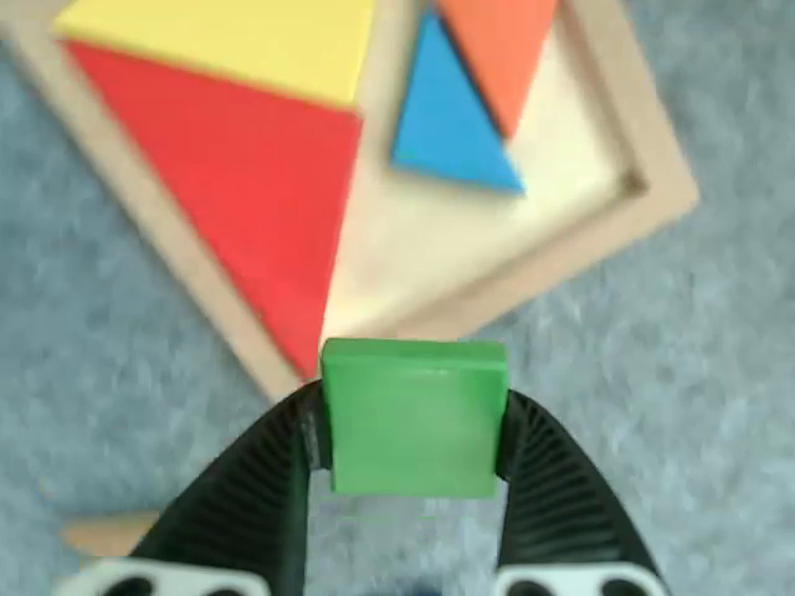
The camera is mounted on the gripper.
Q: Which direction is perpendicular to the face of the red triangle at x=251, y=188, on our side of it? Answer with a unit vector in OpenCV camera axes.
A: [-0.01, 0.32, -0.95]
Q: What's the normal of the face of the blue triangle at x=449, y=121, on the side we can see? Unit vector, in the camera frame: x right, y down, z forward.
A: [0.02, 0.31, -0.95]
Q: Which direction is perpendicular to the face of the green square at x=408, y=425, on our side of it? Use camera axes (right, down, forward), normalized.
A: [-0.05, 0.38, -0.92]
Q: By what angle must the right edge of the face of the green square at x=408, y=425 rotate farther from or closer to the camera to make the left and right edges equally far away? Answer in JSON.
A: {"turn": "farther", "degrees": 2}
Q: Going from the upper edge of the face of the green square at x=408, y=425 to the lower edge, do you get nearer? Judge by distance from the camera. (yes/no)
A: No
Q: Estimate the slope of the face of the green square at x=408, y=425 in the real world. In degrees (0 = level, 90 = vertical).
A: 5°
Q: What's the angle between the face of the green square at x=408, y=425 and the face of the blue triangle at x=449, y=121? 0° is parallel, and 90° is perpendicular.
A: 6°
